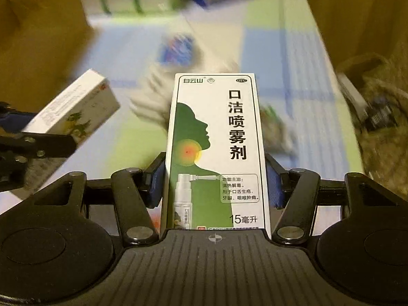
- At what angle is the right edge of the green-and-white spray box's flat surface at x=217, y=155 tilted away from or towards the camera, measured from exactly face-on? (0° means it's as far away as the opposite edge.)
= 0°
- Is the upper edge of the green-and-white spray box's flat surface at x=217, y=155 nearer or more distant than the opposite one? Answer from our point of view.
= more distant
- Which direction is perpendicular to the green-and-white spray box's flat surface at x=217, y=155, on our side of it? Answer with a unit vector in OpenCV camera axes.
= x=-0.05, y=-0.42, z=-0.91
